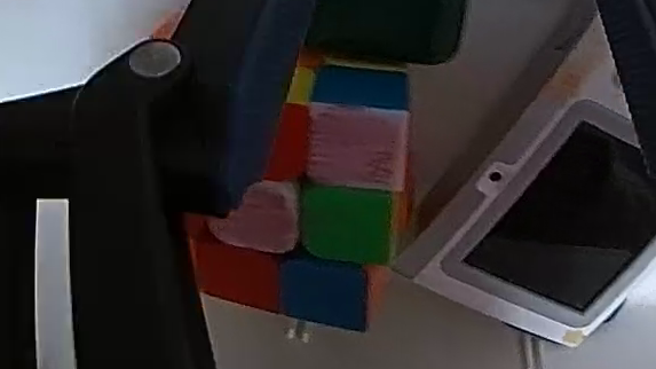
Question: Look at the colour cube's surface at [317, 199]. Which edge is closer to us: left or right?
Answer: Right.

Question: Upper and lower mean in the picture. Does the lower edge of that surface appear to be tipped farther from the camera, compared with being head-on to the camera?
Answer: Yes.

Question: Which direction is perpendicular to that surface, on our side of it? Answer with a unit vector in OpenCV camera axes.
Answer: x=-0.15, y=0.50, z=-0.85

